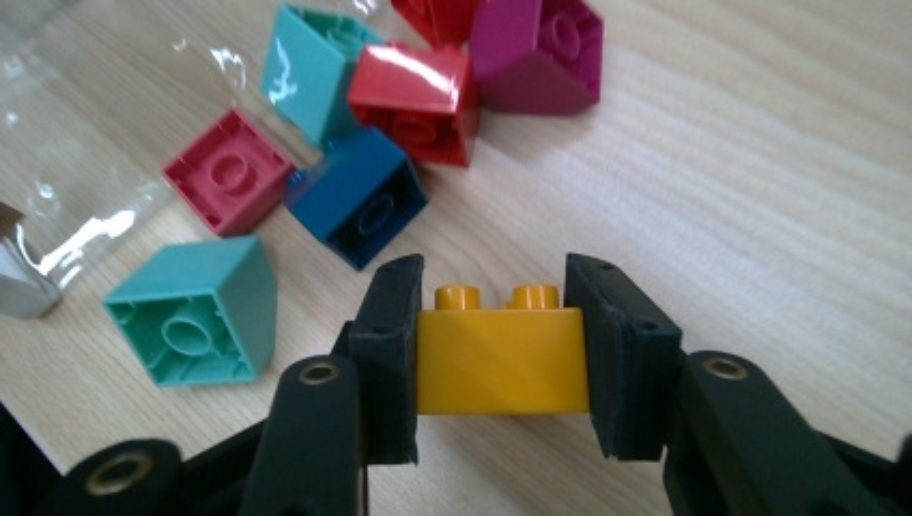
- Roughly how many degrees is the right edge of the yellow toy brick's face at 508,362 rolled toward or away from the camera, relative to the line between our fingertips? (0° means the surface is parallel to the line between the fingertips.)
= toward by 2 degrees
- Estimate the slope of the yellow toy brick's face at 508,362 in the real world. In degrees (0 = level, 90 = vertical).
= 9 degrees
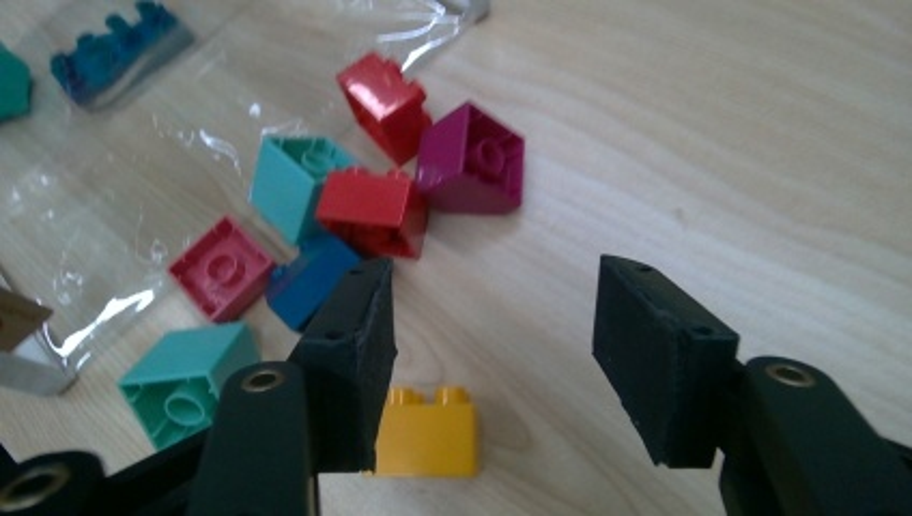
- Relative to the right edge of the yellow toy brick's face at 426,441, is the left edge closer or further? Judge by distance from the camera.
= further
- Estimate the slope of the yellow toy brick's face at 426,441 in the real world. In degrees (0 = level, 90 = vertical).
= 8 degrees
